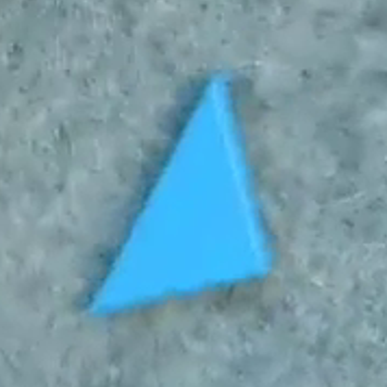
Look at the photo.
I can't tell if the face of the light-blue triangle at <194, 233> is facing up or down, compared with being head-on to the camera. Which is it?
down

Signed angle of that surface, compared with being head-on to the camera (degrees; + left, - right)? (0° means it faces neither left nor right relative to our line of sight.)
15

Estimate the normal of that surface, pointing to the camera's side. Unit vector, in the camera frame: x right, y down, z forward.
(-0.26, 0.14, -0.96)

